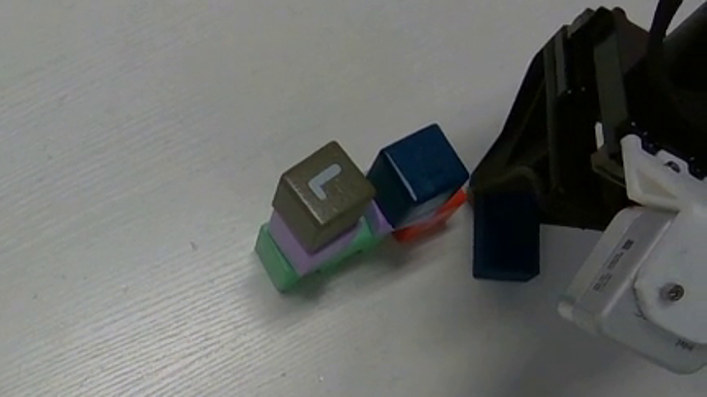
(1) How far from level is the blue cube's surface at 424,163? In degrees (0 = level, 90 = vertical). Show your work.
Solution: Normal (right, down, forward): (0.24, -0.40, -0.88)
Up: (0.23, -0.41, -0.88)
Result: 1 degree
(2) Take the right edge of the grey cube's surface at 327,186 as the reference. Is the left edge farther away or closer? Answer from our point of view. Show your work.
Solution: Normal (right, down, forward): (0.23, -0.39, -0.89)
Result: closer
